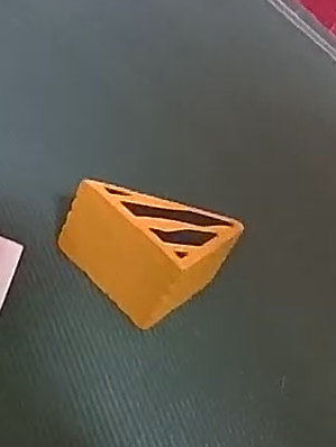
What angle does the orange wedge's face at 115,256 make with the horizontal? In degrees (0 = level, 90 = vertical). 90 degrees
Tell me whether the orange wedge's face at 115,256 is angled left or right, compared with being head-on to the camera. left
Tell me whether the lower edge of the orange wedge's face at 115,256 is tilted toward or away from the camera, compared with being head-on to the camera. away
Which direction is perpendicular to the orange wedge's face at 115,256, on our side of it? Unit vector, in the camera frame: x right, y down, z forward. x=-0.55, y=0.30, z=-0.78
